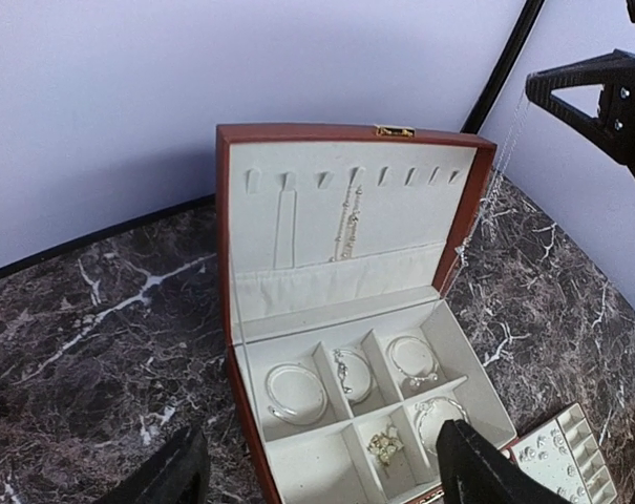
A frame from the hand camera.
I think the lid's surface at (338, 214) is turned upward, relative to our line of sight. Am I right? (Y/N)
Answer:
N
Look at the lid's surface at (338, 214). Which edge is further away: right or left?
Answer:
the right edge
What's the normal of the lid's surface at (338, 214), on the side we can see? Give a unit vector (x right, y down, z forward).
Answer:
(0.39, 0.55, -0.73)
